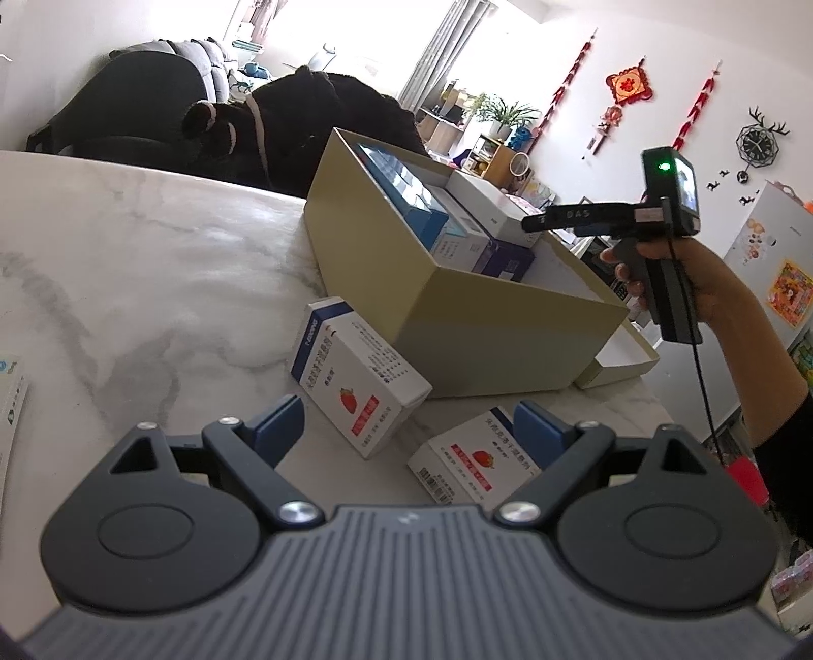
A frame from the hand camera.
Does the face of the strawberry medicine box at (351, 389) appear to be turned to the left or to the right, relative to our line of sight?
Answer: Left.
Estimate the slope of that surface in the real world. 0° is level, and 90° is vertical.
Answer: 90°.
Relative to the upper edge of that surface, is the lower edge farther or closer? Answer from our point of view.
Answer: Farther.
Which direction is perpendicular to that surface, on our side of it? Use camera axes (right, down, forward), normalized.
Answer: (-0.59, 0.24, -0.77)
